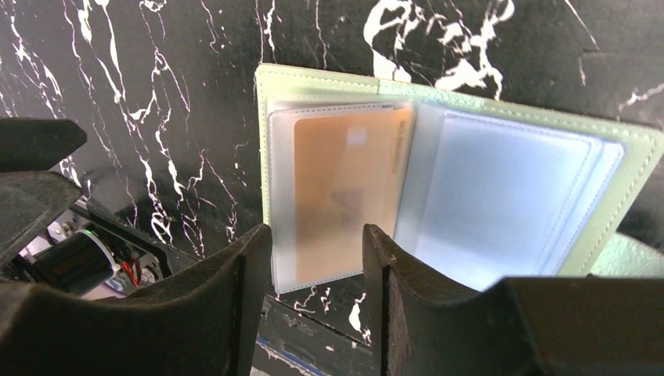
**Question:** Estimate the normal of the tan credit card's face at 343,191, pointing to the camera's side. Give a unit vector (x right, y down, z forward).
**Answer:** (0.34, 0.43, -0.84)

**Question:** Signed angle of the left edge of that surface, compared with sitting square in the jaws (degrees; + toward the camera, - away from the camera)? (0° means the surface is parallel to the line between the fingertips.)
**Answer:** 19

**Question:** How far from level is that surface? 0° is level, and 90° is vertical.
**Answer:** 48°

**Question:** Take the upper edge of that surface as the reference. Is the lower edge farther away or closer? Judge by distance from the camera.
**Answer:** farther away

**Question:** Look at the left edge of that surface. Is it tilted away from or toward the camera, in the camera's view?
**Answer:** toward

